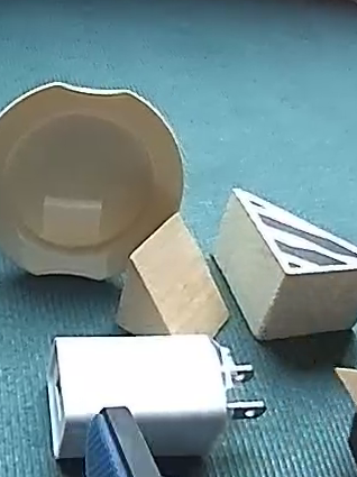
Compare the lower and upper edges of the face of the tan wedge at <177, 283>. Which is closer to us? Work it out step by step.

Normal (right, down, forward): x=0.76, y=-0.22, z=-0.61
Result: the lower edge

